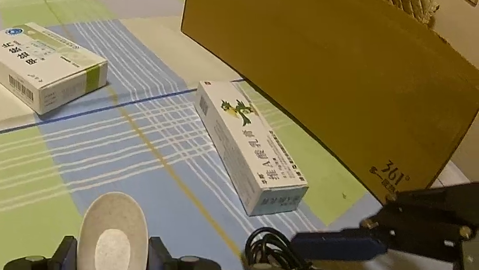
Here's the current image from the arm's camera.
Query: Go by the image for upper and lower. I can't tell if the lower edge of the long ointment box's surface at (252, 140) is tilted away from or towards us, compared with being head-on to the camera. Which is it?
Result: Towards.
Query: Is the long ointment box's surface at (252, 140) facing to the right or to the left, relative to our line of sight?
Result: Right.
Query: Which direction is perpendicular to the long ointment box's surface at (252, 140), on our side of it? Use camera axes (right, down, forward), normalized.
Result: x=0.29, y=-0.78, z=-0.55
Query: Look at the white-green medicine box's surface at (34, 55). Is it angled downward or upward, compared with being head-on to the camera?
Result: Up.
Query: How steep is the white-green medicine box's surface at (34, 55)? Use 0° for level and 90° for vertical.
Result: 0 degrees.
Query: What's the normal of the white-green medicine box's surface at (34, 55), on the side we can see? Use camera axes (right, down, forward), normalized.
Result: x=0.33, y=-0.75, z=-0.57
